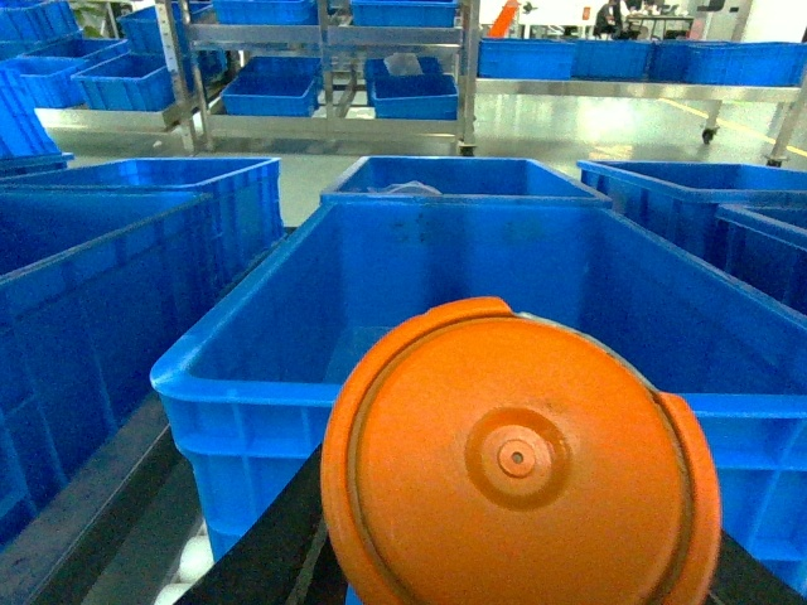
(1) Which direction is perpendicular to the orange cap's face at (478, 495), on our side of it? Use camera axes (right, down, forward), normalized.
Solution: [-0.05, -0.24, -0.97]
